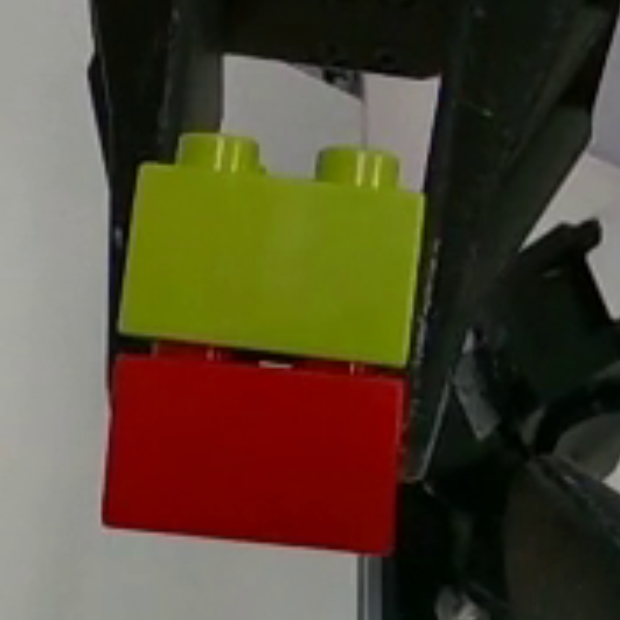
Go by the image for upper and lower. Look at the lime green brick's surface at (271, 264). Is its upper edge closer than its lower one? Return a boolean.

False

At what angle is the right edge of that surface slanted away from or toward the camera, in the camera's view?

Toward by 1°

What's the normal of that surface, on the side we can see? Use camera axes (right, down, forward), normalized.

x=0.01, y=-0.13, z=-0.99

